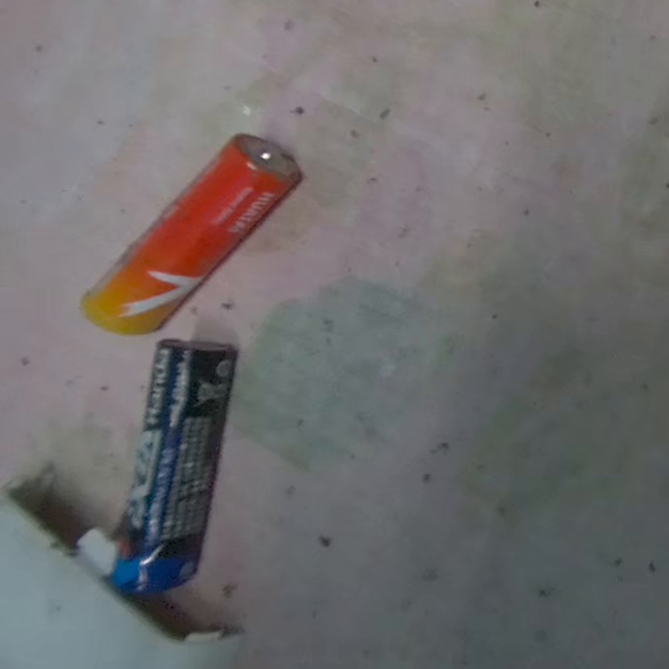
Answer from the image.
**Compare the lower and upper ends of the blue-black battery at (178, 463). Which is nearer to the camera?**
The upper end

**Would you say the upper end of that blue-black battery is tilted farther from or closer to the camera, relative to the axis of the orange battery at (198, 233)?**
Farther from the camera

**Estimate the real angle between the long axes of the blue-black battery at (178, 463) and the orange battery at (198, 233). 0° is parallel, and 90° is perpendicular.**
38 deg

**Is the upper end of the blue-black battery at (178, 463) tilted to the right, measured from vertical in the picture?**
Yes

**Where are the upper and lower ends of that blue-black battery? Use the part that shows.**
(200, 342) and (155, 593)

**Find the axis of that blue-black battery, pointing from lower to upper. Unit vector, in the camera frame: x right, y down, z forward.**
[0.15, -0.98, -0.11]

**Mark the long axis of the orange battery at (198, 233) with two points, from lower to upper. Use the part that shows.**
(114, 332) and (274, 143)

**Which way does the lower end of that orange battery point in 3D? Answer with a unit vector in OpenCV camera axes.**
[-0.49, 0.66, 0.57]

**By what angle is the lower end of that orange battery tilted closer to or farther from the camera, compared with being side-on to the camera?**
34 deg farther from the camera

